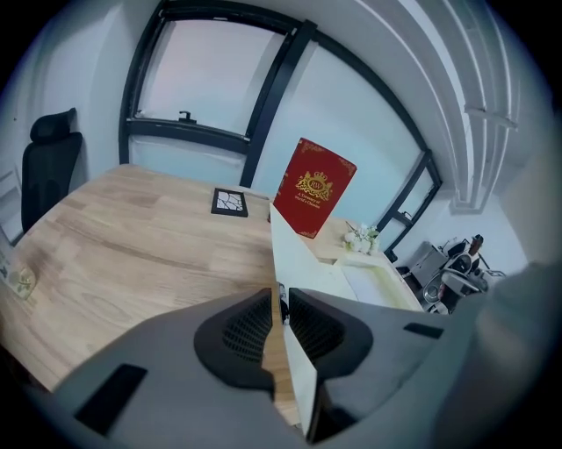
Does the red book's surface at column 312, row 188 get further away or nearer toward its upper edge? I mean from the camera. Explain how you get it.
Normal (right, down, forward): x=-0.09, y=0.51, z=-0.85
Result: nearer
